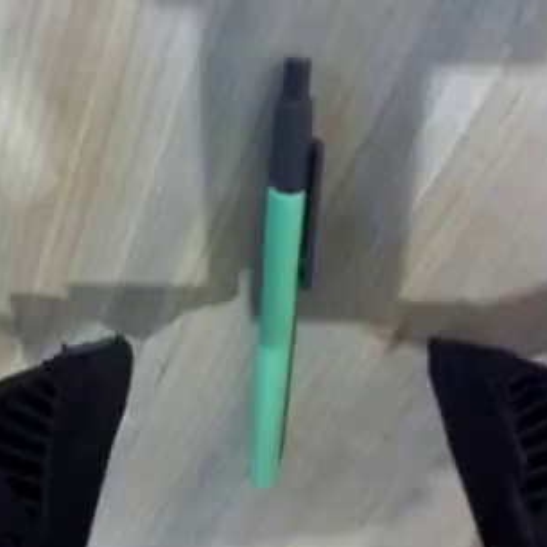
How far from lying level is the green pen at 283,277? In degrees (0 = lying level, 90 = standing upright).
0°
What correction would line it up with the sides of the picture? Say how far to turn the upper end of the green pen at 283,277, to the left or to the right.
Turn it 5° to the left
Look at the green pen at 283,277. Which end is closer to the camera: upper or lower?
The upper end
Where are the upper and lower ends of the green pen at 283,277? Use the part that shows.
304,60 and 263,487
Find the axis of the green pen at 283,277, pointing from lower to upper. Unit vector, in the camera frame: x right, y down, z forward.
x=0.08, y=-0.88, z=-0.47
